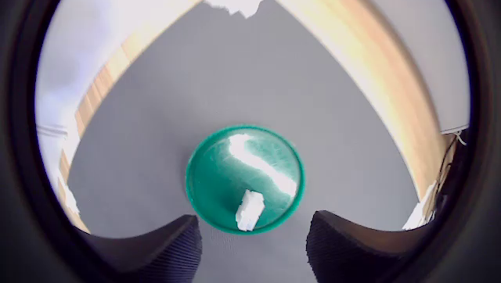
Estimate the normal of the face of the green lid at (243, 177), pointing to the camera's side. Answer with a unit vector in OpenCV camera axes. [0.03, 0.04, -1.00]
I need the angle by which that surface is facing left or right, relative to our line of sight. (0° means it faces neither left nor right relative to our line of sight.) 0°.
